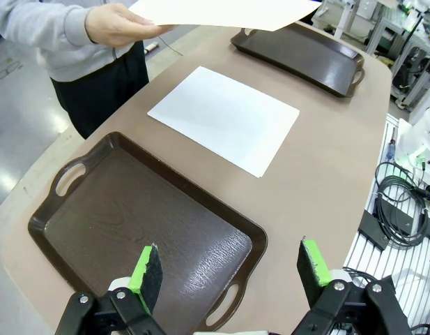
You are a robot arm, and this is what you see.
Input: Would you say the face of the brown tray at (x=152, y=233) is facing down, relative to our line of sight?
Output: No.
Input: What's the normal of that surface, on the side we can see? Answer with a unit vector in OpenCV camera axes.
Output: (0.03, -0.49, -0.87)
